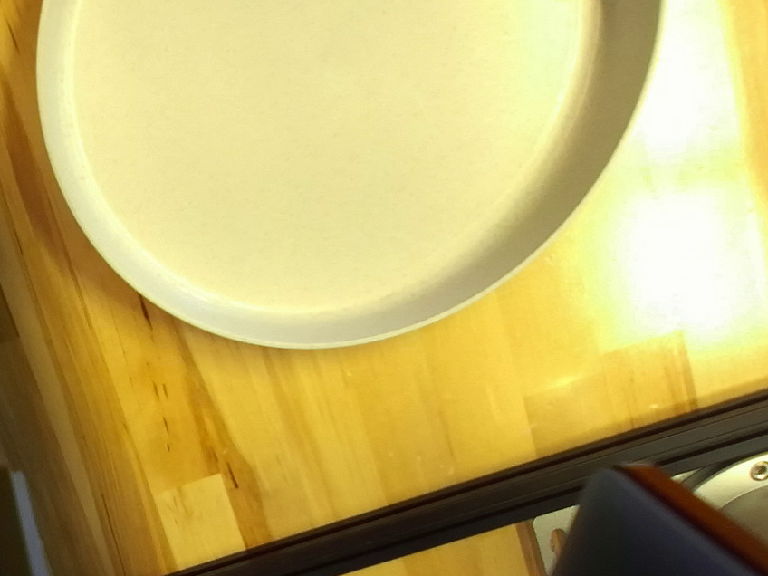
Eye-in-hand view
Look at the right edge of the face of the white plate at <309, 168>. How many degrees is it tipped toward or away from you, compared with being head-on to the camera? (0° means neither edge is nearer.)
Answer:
14 deg away.
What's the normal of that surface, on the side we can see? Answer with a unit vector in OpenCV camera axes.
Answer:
x=0.31, y=0.06, z=-0.95
